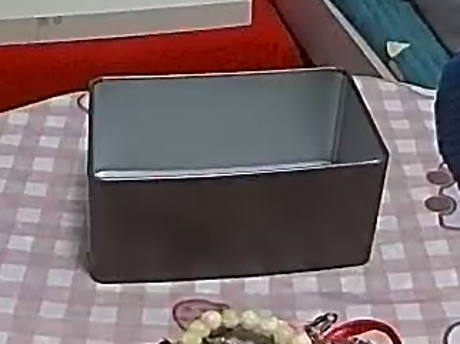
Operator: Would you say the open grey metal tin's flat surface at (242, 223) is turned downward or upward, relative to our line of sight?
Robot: down
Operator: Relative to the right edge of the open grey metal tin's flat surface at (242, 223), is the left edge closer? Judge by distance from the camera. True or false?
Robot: true
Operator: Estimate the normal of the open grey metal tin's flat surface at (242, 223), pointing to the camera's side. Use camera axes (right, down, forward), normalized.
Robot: [0.14, 0.59, -0.80]
